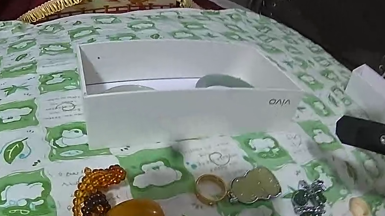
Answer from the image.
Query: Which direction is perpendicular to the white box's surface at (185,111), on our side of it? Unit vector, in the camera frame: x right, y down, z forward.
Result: [0.38, 0.55, -0.74]
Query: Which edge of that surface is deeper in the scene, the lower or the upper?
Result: lower
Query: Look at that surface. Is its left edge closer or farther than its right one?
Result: closer
